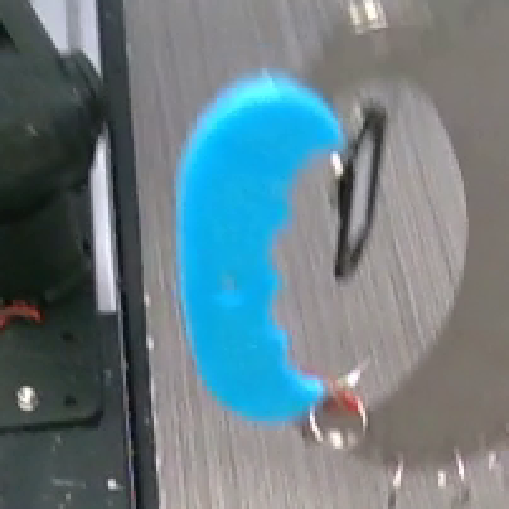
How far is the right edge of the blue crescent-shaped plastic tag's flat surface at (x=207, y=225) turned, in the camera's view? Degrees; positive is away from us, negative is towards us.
3
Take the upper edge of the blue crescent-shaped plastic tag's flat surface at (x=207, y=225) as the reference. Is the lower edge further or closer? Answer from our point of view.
further
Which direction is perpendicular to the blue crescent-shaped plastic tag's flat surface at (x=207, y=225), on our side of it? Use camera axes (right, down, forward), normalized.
(0.06, 0.67, -0.74)
